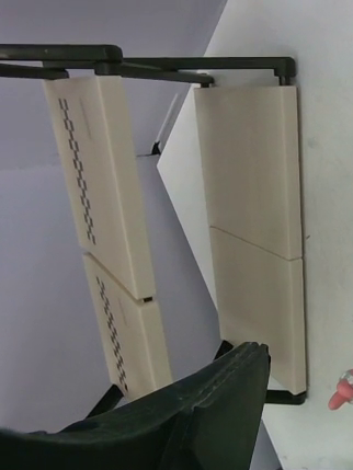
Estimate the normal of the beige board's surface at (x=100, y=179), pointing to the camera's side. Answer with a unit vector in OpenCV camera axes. x=-0.92, y=0.20, z=-0.33
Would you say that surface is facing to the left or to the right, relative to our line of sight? to the left
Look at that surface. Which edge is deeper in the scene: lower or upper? the lower edge
